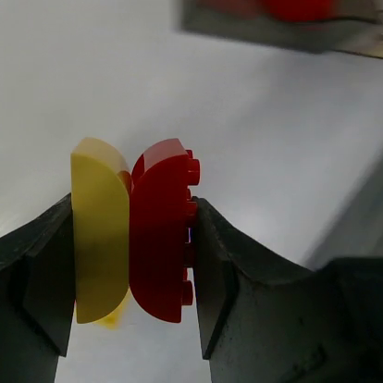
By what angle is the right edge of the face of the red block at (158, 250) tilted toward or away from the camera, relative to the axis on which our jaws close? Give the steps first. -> Normal (right, down, forward): (0.11, 0.30, -0.95)
Line between the fingertips: (0.99, 0.00, 0.10)
Result: 0 deg.
